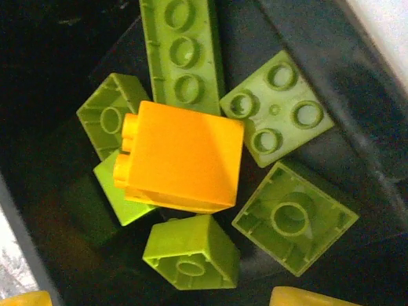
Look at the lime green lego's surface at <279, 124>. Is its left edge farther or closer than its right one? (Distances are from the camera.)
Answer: farther
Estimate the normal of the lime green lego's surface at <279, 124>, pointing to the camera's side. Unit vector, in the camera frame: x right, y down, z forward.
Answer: x=-0.43, y=0.11, z=-0.90
